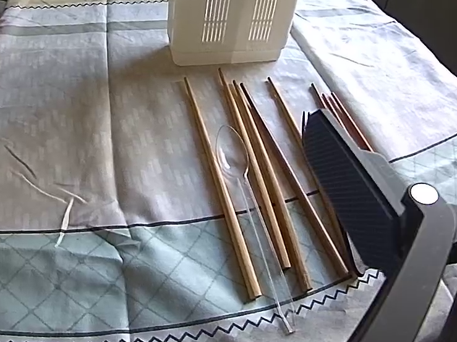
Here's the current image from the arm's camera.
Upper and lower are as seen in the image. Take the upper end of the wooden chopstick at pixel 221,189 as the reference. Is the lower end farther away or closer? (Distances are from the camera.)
closer
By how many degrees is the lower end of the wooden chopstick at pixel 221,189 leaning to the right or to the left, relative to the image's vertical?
to the right by 18°
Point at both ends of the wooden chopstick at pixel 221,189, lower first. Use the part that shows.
257,298 and 184,77
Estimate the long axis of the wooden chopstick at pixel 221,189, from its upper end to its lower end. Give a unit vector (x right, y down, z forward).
[0.29, 0.79, -0.55]
